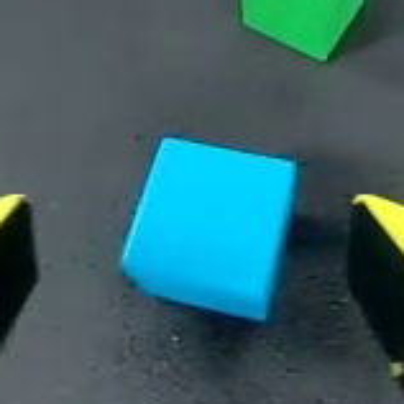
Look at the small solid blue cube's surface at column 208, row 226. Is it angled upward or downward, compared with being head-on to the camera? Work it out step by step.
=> Normal (right, down, forward): [-0.11, -0.33, -0.94]
Result: Upward.
